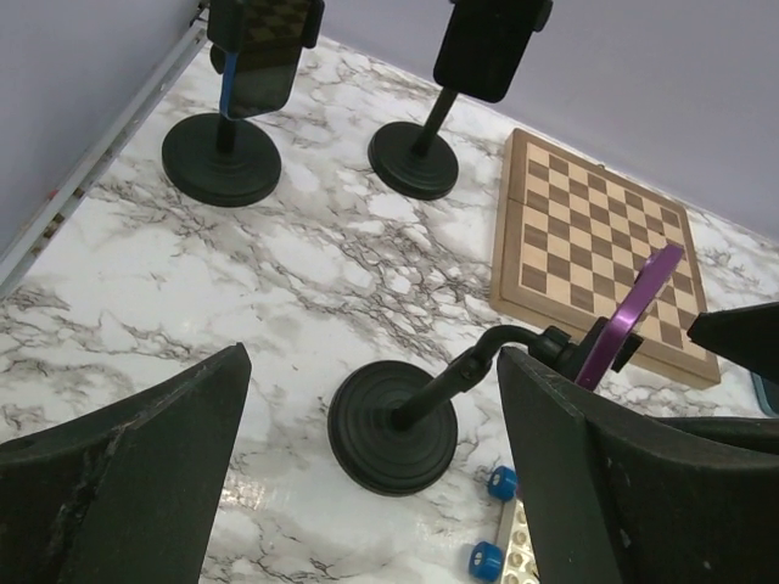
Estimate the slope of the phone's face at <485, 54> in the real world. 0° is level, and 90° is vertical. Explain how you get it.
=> Normal (right, down, forward): [-0.09, 0.57, -0.82]
Up: [0.33, -0.48, -0.81]
Result: 69°
